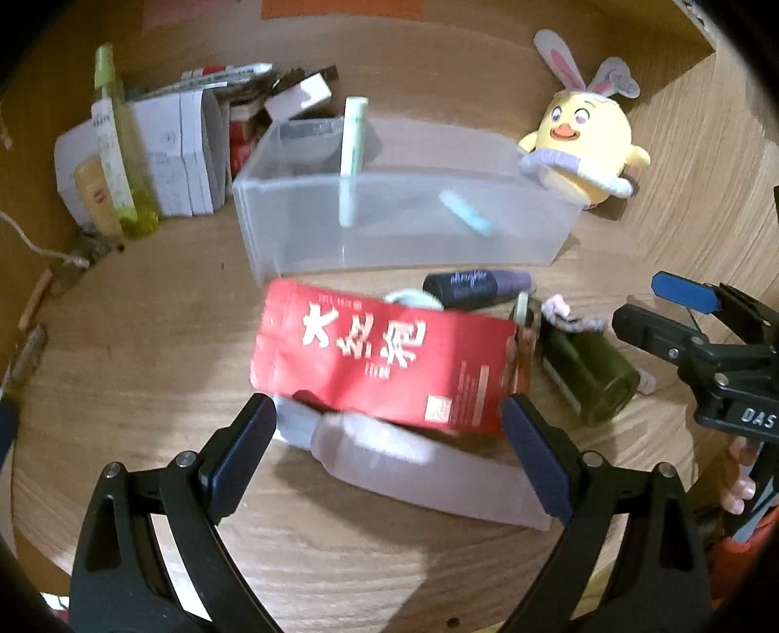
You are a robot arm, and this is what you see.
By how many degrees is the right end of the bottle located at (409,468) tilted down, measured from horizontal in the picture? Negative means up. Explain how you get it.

Ends: right (557,504); left (268,408)
Result: 18

